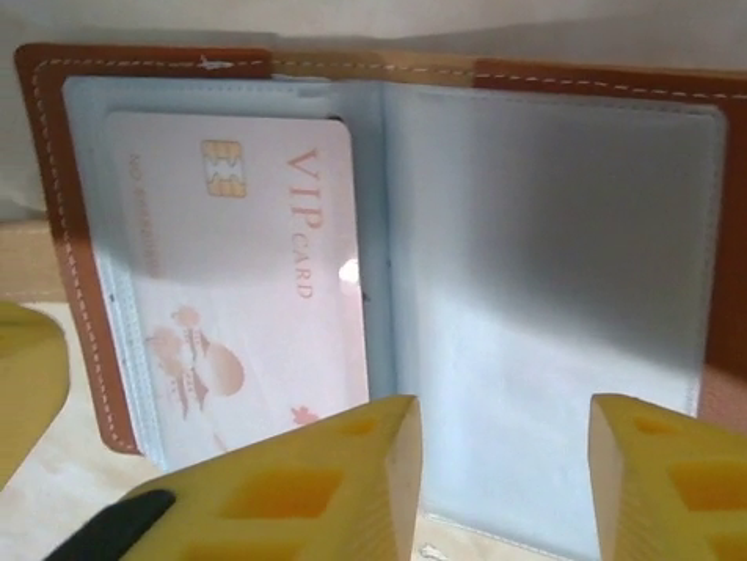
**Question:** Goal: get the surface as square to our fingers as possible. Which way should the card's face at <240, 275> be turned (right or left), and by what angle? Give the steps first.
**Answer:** Normal (right, down, forward): (-0.43, 0.40, -0.81)
Fingers: (0.17, -0.56, 0.81)
Result: turn it right by 15°

